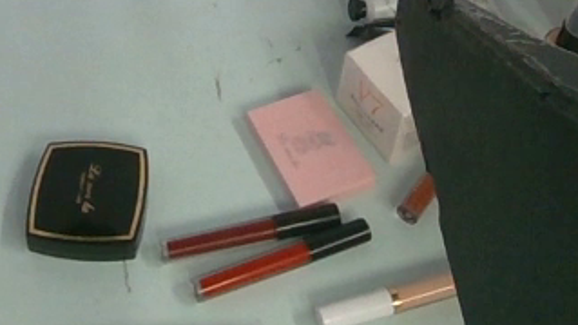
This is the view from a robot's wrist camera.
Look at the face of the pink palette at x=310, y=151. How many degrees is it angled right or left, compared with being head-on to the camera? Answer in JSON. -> {"direction": "right", "degrees": 6}
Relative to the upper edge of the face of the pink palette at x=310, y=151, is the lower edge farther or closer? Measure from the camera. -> Closer.
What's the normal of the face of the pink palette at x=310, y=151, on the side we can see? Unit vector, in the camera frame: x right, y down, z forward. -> [0.07, -0.55, -0.83]
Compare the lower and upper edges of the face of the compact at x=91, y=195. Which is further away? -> Upper.
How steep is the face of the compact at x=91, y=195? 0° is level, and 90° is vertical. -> 1 degree.
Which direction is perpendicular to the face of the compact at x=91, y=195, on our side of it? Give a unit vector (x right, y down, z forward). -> [0.10, -0.55, -0.83]
